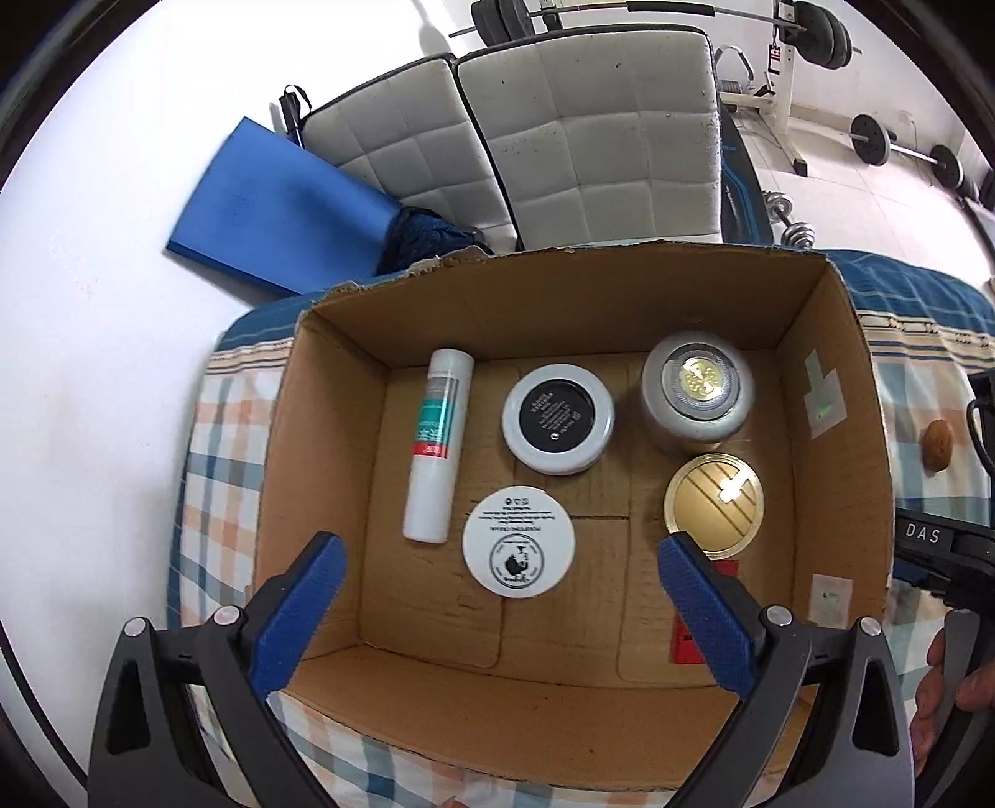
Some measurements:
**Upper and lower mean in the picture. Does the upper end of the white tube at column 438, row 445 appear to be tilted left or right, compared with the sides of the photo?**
right

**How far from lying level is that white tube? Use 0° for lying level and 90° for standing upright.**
2°

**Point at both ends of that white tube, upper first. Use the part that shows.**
column 457, row 349 and column 421, row 541

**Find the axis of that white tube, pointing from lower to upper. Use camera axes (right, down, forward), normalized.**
(0.16, -0.95, 0.26)

